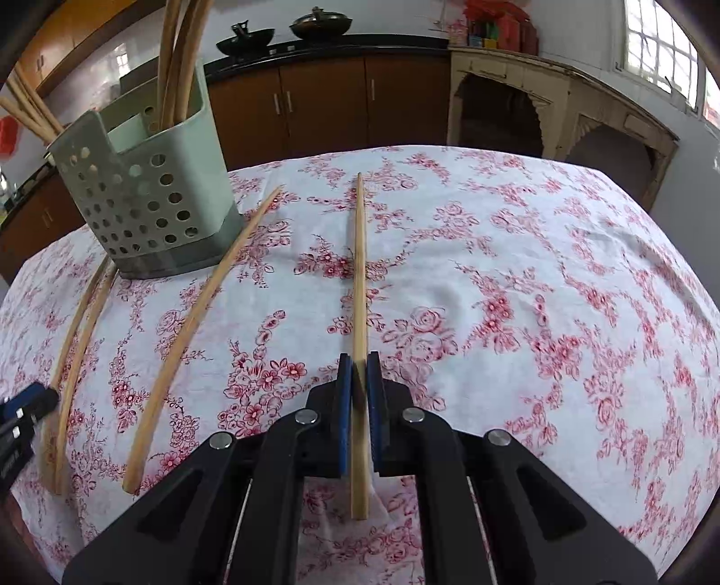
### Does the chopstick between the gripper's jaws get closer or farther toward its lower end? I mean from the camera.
Closer.

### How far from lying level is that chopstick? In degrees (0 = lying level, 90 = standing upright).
1 deg.

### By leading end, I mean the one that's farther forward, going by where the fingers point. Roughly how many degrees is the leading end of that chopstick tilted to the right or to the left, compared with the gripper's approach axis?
0 deg.

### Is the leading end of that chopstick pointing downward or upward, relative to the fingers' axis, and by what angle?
34 deg up.

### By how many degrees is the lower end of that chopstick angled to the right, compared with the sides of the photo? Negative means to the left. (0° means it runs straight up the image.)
0

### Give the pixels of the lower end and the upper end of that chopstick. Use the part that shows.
column 359, row 519 and column 360, row 173

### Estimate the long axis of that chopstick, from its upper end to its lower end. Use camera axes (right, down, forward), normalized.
(0.00, 0.76, -0.65)

